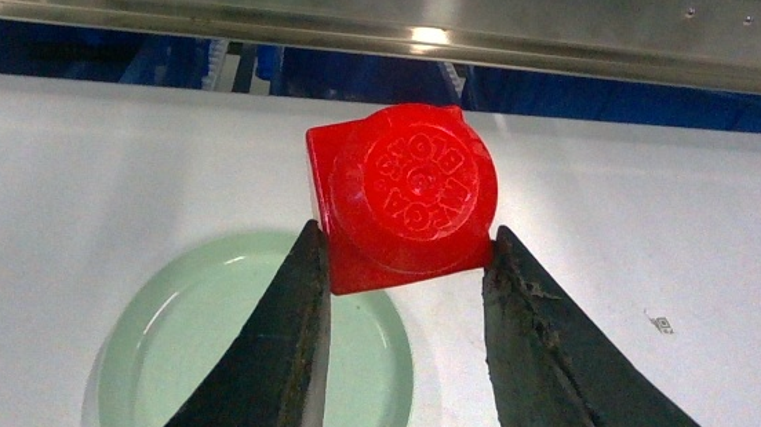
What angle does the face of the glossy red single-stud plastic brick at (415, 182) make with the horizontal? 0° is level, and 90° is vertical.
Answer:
24°
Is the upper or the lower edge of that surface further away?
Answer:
the upper edge
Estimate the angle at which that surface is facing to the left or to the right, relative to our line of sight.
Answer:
11° to the right
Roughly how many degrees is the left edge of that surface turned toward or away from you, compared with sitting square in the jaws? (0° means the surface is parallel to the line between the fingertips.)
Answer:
5° toward me
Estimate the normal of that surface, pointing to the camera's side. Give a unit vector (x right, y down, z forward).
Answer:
(0.12, -0.27, -0.96)
